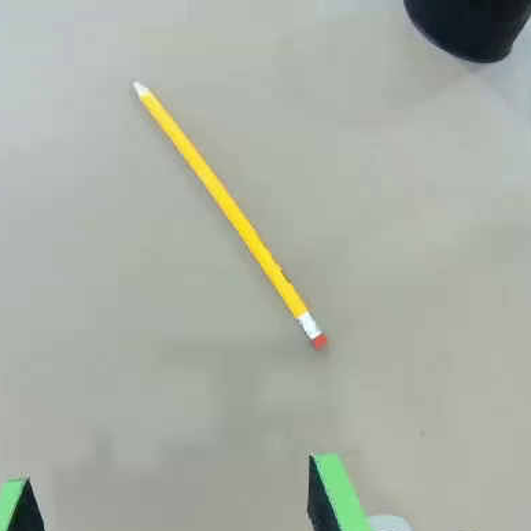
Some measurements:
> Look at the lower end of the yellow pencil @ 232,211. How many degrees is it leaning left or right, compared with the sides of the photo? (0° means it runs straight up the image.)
35° right
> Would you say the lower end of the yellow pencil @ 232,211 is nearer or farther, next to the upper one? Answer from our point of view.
Nearer
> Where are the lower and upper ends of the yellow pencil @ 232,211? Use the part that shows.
322,347 and 135,81
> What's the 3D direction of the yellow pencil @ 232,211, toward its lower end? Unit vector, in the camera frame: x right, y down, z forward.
x=0.55, y=0.82, z=-0.19
